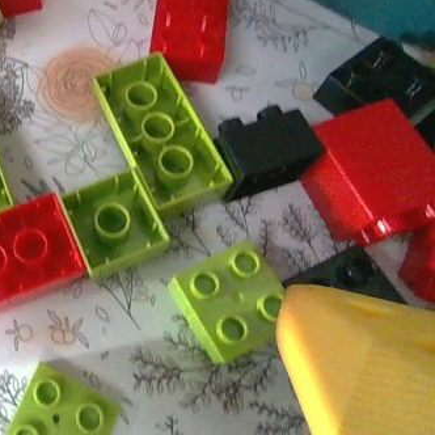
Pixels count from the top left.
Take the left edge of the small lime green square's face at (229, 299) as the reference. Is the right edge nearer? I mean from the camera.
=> no
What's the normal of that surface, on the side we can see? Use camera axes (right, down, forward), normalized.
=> x=0.21, y=-0.30, z=-0.93
